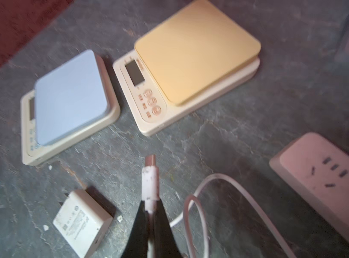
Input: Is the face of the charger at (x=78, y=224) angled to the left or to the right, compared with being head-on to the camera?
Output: to the left
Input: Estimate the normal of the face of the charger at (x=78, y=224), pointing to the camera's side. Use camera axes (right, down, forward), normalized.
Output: [-0.09, -0.31, -0.95]
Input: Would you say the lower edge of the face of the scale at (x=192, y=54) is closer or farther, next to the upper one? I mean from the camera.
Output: closer
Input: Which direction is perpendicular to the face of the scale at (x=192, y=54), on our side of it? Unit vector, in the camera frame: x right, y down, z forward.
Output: [-0.11, -0.32, -0.94]
